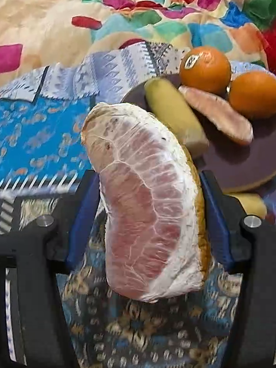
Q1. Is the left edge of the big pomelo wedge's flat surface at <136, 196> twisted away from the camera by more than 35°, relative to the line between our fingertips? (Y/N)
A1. N

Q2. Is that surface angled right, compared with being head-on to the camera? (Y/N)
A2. N

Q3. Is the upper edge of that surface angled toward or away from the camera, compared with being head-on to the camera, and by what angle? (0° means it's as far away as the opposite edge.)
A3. away by 4°

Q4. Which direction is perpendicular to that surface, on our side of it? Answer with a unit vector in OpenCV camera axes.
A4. (-0.48, -0.11, -0.87)

